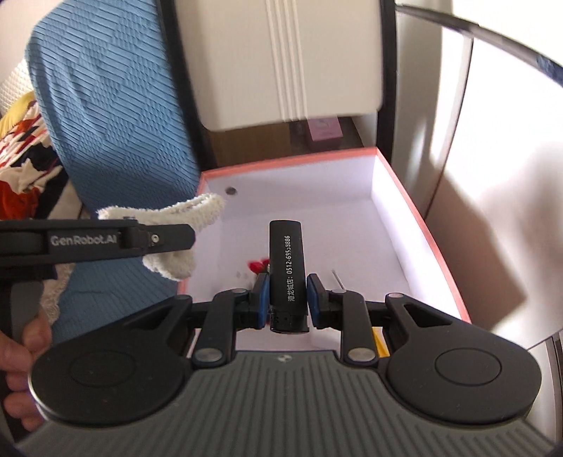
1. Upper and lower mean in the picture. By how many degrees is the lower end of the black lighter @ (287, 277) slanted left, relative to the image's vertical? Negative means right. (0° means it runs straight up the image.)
-4
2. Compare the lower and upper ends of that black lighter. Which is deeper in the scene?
Upper.
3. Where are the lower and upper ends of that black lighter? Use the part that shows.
(291, 334) and (283, 219)
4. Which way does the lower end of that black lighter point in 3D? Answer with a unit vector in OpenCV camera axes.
(0.05, 0.81, -0.59)
